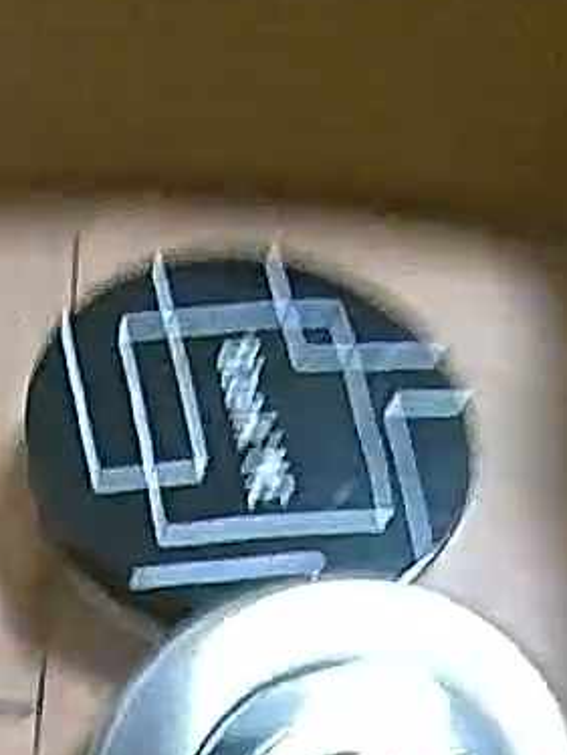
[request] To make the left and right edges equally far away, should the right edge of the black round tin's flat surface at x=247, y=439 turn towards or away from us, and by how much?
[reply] Turn it towards us by 3°
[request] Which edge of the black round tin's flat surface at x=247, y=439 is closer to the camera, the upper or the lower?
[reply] Lower
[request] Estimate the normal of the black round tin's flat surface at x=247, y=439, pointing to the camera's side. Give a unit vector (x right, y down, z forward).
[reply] (0.07, -0.55, -0.83)
